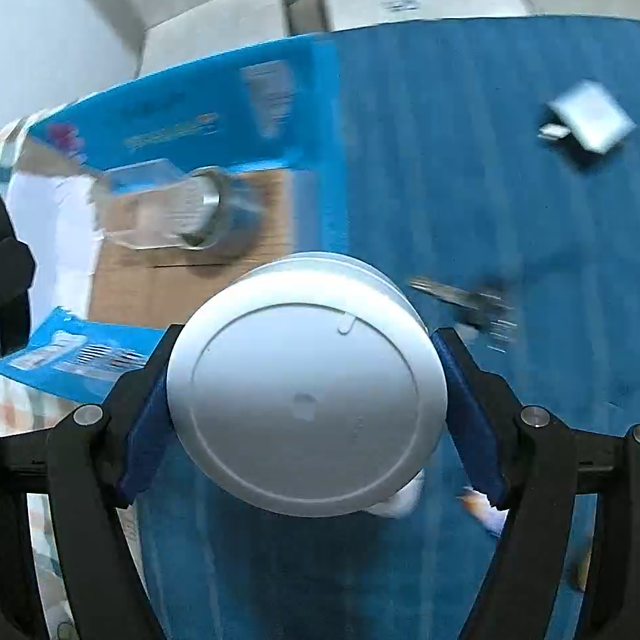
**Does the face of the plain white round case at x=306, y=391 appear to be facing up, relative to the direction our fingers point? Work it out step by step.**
Normal (right, down, forward): [-0.08, 0.25, -0.96]
Fingers: [-0.02, -0.46, 0.89]
Result: Yes.

